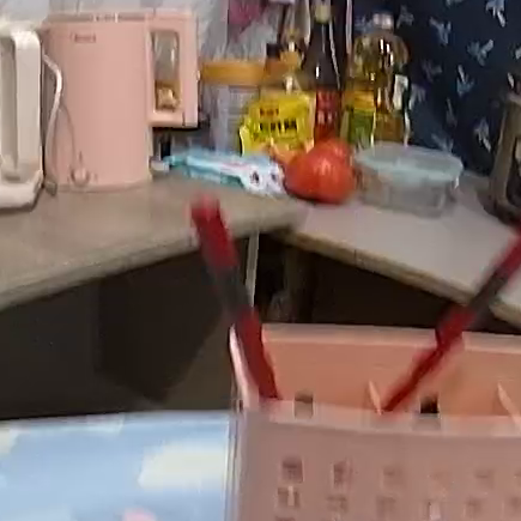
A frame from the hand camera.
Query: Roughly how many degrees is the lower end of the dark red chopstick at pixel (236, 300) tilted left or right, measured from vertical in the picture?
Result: 20 degrees right
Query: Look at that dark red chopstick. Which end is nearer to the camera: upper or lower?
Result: upper
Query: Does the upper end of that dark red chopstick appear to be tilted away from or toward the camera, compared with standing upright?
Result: toward
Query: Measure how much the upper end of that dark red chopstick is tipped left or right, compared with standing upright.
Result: 18 degrees left
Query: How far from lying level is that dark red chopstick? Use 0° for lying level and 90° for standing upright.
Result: 67 degrees
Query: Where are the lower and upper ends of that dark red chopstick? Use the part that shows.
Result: (271, 401) and (199, 200)
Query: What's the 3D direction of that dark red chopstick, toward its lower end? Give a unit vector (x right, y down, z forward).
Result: x=0.24, y=0.79, z=0.57
